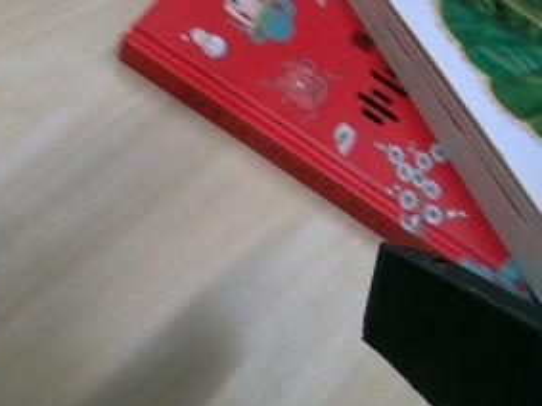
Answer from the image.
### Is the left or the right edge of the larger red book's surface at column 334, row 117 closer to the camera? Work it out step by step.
Normal (right, down, forward): [0.45, -0.34, -0.83]
Result: The left edge

